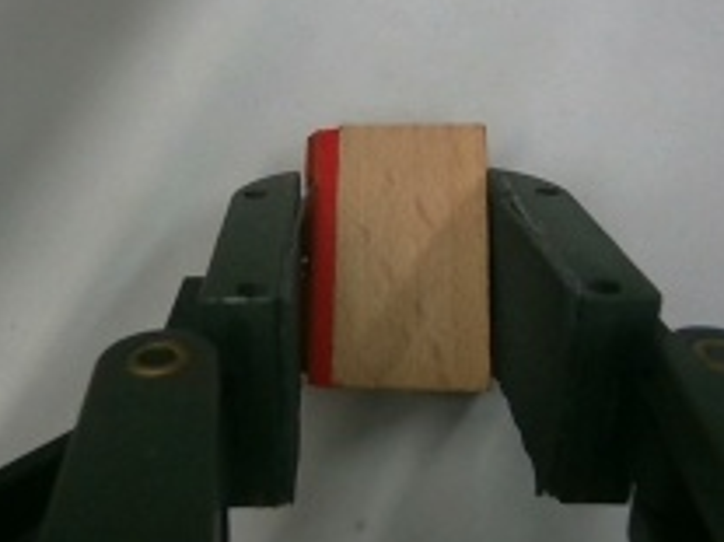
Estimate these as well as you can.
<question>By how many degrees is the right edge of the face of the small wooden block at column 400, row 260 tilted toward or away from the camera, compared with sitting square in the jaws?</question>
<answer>2 degrees toward</answer>
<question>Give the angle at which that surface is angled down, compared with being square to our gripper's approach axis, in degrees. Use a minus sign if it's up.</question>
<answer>-32</answer>
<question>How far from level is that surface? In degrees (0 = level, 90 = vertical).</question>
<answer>4 degrees</answer>
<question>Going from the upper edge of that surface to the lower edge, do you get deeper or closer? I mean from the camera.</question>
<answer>Closer</answer>
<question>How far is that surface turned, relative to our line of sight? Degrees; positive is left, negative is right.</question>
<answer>-3</answer>
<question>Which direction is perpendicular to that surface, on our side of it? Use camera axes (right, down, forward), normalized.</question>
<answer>(0.01, -0.13, -0.99)</answer>
